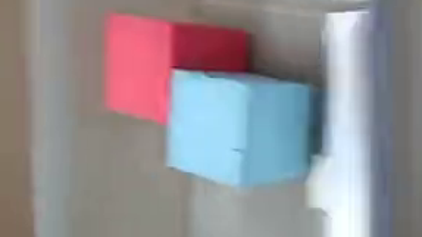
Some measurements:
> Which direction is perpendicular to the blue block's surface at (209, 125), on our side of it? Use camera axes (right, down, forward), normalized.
(-0.73, 0.04, -0.69)
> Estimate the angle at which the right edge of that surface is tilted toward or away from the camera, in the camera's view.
toward the camera by 47°
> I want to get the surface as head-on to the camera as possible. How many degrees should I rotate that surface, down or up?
turn it up by 5°
